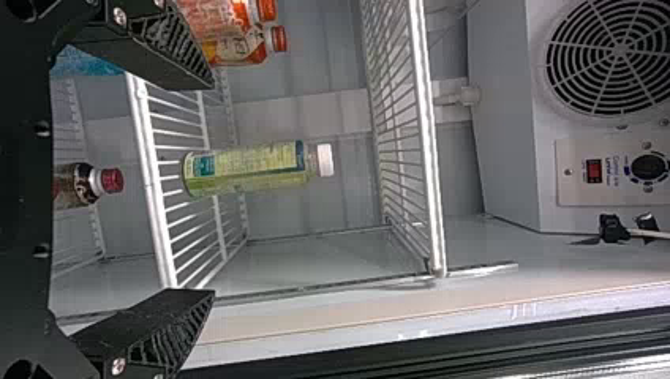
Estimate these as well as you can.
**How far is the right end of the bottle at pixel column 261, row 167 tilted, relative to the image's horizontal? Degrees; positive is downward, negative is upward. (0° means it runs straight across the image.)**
-9

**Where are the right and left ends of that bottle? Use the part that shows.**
column 332, row 156 and column 183, row 179

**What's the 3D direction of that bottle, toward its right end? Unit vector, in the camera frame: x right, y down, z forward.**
x=0.99, y=-0.16, z=0.04

